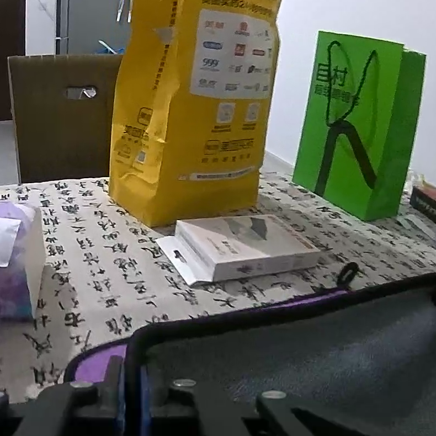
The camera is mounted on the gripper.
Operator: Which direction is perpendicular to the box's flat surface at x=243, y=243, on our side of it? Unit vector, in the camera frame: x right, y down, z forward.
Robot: (0.14, -0.90, -0.40)
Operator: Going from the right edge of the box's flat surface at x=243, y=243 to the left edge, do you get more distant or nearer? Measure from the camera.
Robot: Nearer.
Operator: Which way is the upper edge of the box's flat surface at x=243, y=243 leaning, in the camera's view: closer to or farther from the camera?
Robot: Farther from the camera.
